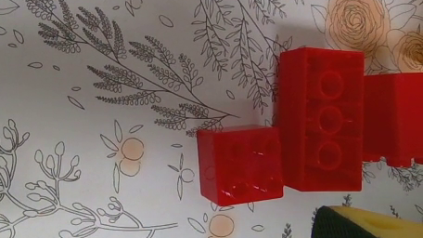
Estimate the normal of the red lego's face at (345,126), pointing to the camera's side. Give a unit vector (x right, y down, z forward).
[0.36, 0.05, -0.93]
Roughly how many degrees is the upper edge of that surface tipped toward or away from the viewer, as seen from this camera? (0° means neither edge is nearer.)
toward by 4°
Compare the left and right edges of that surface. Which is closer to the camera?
left
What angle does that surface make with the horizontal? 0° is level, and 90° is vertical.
3°
